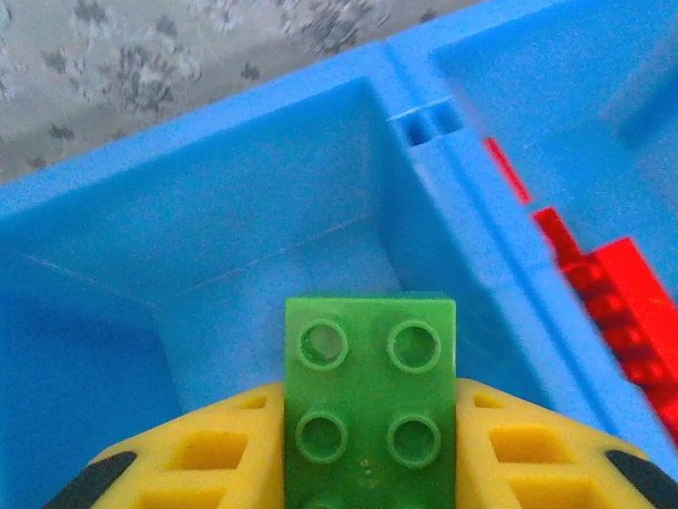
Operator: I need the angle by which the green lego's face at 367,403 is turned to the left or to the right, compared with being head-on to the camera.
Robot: left by 2 degrees
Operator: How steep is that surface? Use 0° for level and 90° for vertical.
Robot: 17 degrees
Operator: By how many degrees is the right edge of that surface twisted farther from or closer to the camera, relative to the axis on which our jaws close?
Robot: closer by 2 degrees
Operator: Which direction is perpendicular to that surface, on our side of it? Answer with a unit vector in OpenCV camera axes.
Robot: (-0.10, -0.01, -1.00)
